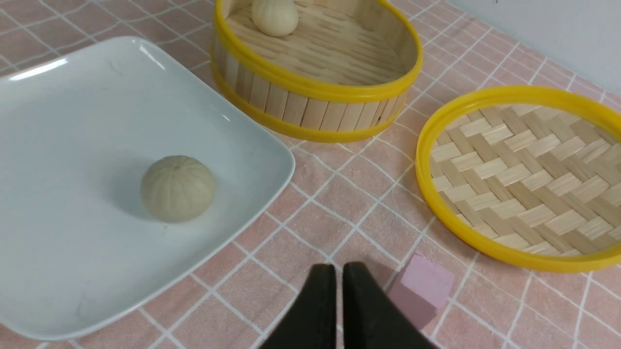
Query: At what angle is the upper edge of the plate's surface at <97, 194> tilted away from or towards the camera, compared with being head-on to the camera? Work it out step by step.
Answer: Normal (right, down, forward): [0.20, -0.65, -0.73]
Result: away from the camera by 38 deg
